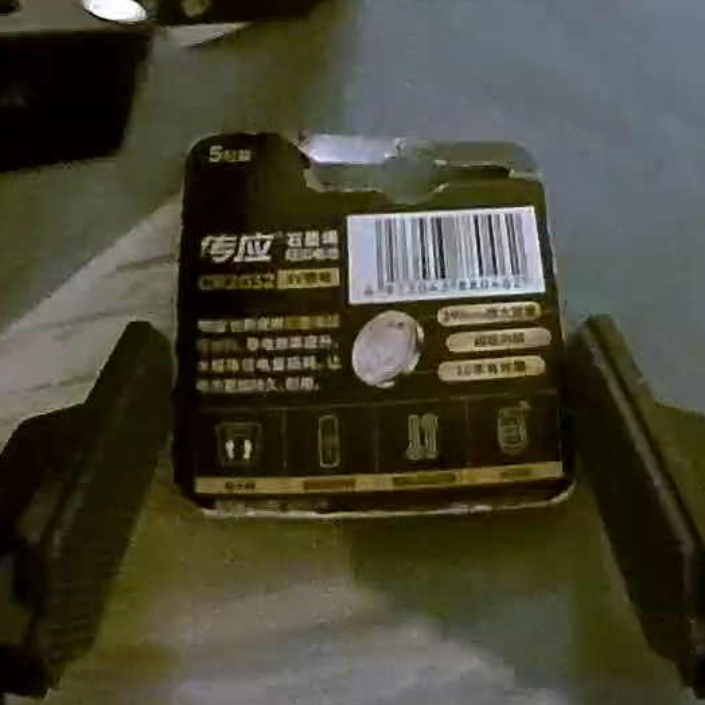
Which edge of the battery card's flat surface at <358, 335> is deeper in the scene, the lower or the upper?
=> the upper edge
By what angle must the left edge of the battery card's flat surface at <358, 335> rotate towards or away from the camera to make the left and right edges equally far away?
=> turn it 7° towards the camera
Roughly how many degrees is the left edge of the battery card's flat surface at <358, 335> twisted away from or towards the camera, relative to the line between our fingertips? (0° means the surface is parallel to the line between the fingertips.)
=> 7° away from the camera
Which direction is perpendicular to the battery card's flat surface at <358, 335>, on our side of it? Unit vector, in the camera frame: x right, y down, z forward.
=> (-0.12, -0.19, -0.97)
